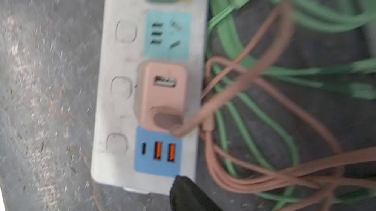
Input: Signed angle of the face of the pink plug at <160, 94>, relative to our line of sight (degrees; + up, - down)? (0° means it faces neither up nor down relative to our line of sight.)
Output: -6
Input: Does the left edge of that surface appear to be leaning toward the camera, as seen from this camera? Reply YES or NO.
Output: YES
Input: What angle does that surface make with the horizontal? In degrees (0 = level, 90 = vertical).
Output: 2°
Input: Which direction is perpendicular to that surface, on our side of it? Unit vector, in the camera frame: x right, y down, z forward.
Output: [0.30, 0.13, -0.95]
